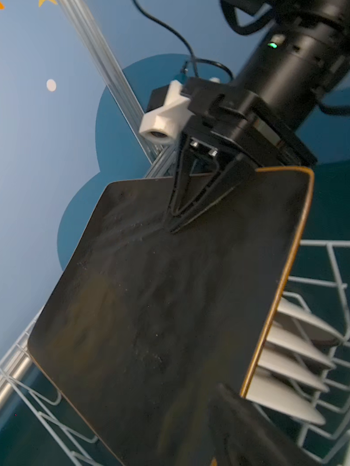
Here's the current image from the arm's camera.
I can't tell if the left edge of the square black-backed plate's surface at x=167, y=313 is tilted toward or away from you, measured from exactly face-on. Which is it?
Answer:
away
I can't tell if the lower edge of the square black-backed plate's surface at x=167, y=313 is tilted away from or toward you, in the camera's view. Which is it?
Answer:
toward
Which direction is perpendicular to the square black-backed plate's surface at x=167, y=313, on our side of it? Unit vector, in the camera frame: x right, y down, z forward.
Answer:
[-0.50, -0.46, -0.73]
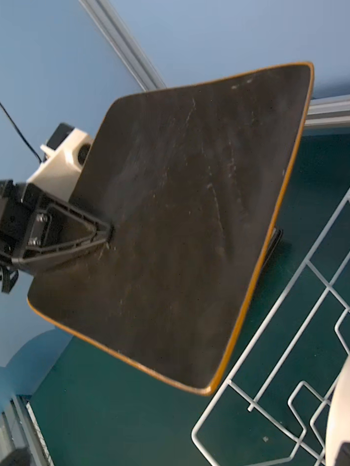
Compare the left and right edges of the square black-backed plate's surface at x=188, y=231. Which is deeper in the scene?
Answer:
left
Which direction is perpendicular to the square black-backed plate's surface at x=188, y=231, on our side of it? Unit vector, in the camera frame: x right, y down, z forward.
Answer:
[-0.52, -0.41, -0.75]
